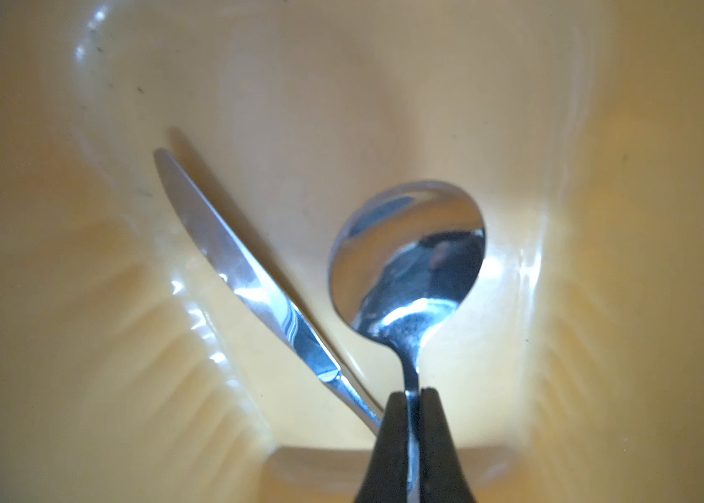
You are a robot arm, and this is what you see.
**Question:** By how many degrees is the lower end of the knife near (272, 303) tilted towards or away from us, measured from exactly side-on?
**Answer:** 22° away from us

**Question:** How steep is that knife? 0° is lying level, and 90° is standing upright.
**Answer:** 1°

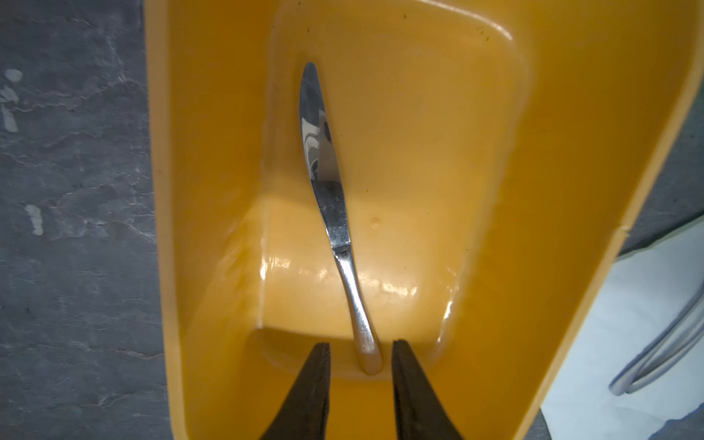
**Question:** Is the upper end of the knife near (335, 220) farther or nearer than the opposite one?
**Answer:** nearer

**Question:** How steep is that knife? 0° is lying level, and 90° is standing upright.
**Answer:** 0°

